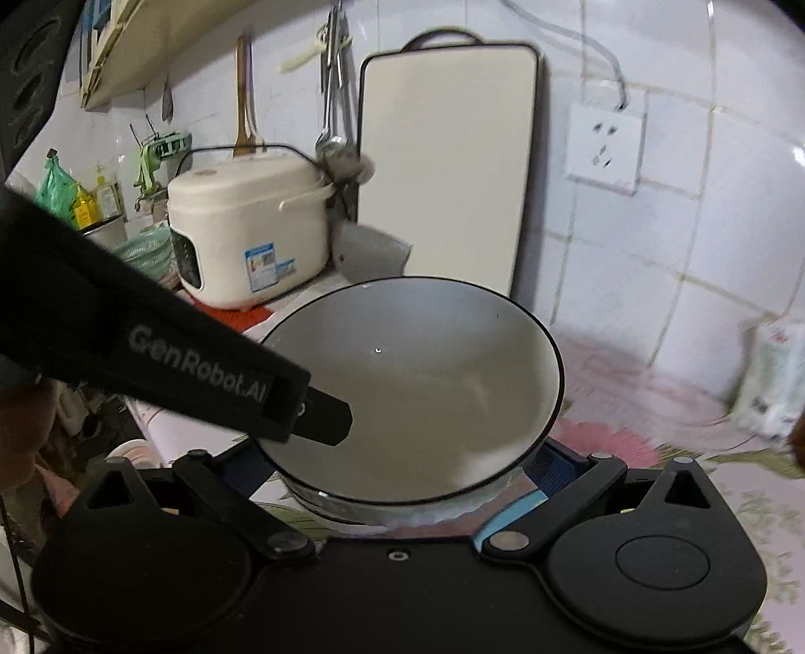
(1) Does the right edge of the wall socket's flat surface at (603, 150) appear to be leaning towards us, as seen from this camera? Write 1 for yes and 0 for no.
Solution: 1
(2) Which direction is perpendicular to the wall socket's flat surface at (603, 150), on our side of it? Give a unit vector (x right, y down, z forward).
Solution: [-0.61, 0.42, -0.67]
